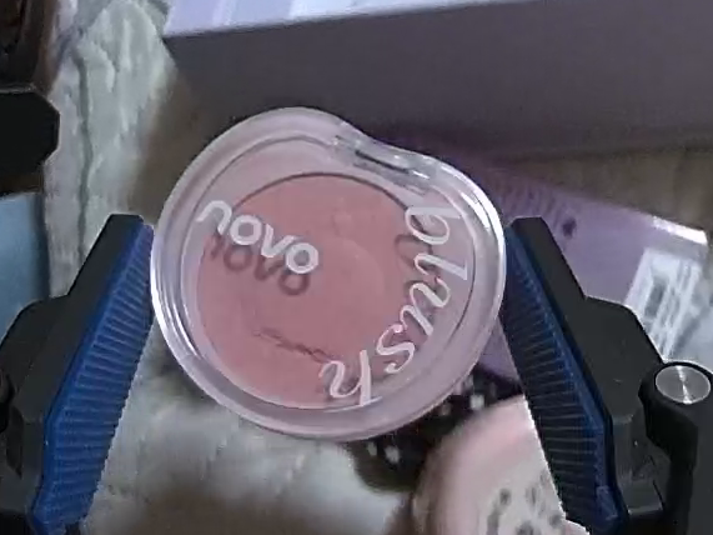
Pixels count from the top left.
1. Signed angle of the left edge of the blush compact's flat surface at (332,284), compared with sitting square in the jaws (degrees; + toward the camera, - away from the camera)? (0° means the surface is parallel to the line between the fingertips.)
-10
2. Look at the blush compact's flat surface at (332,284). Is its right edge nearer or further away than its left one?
Nearer.
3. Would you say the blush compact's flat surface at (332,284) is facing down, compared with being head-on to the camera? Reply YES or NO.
NO
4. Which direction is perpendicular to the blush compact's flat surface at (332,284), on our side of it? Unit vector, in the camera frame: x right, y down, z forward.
[-0.14, -0.29, -0.95]
